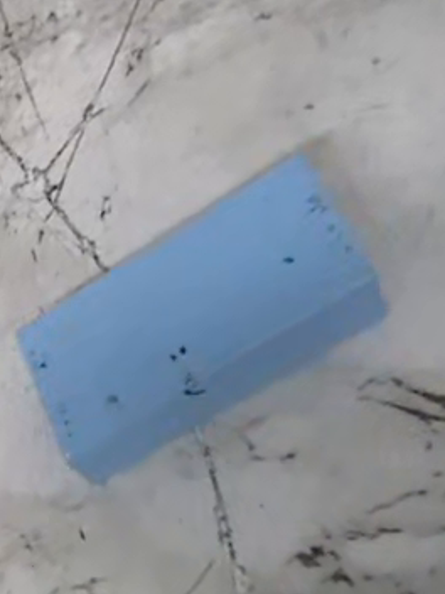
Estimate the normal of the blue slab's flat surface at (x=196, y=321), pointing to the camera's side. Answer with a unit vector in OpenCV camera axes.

x=-0.28, y=-0.41, z=-0.87

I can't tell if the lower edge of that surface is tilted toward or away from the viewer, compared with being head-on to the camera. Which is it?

toward the viewer

